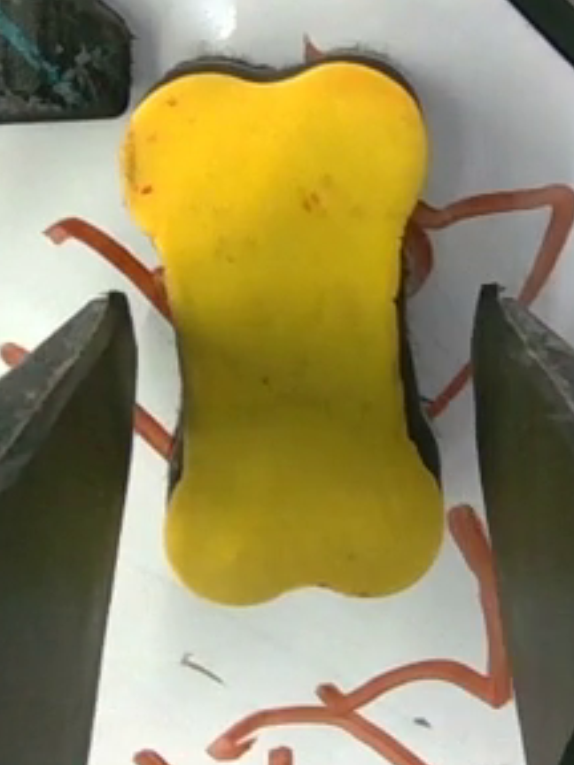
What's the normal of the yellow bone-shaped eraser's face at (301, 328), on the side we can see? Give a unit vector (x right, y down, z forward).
(-0.03, 0.37, -0.93)
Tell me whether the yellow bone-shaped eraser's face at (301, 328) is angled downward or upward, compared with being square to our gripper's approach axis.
Up.
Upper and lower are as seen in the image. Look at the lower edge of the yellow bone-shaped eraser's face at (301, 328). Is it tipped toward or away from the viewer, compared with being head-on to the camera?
Away.
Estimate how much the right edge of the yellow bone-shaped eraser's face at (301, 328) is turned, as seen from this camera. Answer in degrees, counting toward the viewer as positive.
1
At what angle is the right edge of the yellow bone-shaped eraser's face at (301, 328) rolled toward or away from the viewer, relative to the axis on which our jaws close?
0 degrees.
